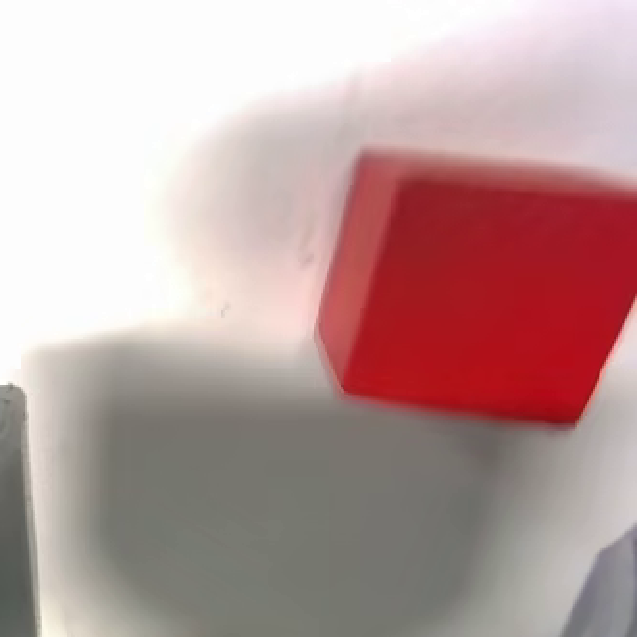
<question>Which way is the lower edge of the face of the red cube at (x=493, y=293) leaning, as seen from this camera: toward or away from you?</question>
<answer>Away.</answer>
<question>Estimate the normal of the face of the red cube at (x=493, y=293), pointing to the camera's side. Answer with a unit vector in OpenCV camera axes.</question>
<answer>x=0.07, y=0.29, z=-0.95</answer>
